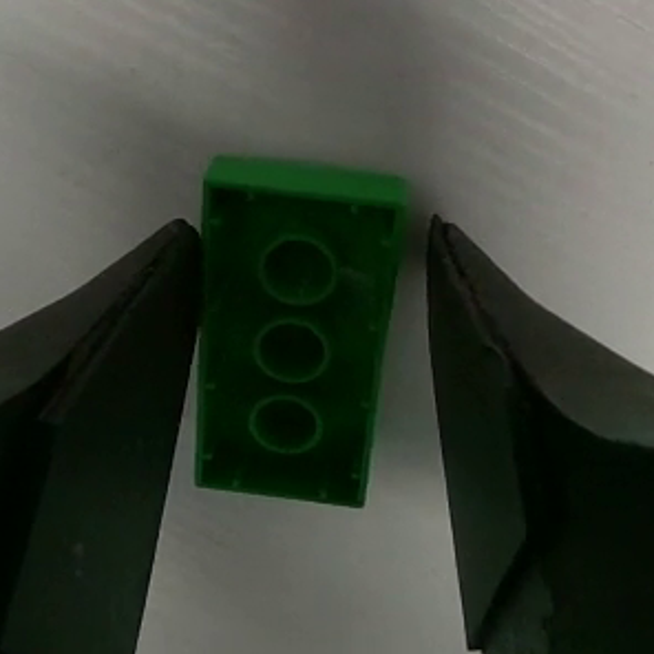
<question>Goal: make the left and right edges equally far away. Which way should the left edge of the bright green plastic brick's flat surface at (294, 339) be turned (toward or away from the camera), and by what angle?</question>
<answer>Turn it 9° toward the camera.</answer>
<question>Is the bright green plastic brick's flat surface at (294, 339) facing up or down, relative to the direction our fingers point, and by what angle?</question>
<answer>33° up.</answer>
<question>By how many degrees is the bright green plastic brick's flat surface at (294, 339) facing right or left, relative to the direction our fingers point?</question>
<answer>5° left.</answer>
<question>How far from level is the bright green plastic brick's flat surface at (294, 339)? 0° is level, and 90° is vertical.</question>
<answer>5°.</answer>
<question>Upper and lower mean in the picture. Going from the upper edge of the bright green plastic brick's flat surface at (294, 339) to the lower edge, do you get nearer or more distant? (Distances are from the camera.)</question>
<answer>More distant.</answer>
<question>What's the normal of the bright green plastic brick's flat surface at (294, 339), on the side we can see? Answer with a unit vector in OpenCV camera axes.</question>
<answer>(-0.10, 0.50, -0.86)</answer>
